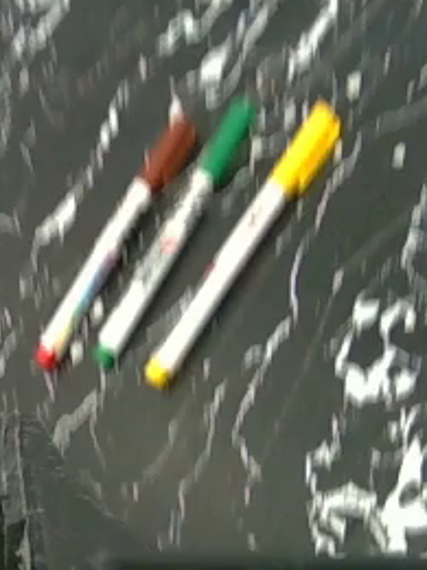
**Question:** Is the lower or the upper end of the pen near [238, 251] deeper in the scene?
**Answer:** Upper

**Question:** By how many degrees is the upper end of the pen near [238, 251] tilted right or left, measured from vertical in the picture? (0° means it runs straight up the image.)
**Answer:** 34 degrees right

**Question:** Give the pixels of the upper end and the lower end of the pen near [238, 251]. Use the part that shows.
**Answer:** [334, 109] and [149, 383]

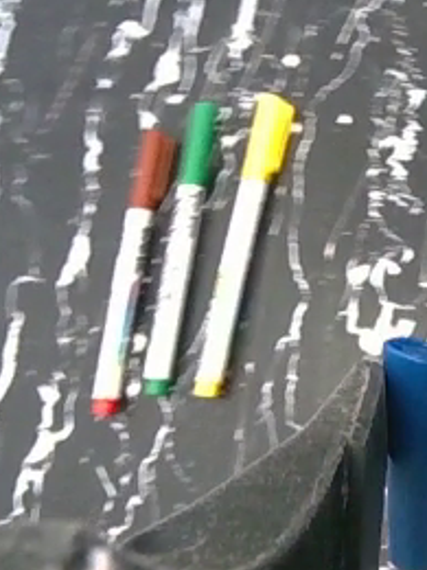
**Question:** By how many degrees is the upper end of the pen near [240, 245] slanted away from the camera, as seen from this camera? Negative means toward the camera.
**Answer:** 6

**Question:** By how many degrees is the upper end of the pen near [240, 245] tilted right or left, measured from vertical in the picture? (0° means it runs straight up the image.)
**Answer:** 14 degrees right

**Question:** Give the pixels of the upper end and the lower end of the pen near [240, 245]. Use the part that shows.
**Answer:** [277, 96] and [203, 397]

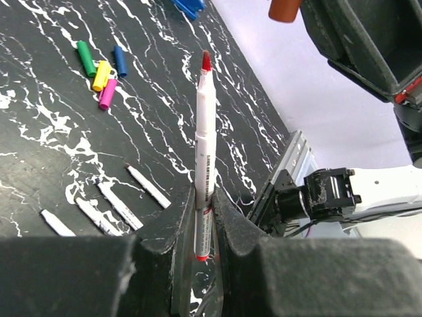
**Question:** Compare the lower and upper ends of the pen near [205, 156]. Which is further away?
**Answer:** Lower

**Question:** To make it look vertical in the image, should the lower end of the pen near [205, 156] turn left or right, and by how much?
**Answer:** Turn it 2 degrees right

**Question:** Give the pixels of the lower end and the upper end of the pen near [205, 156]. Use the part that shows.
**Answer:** [202, 260] and [208, 51]

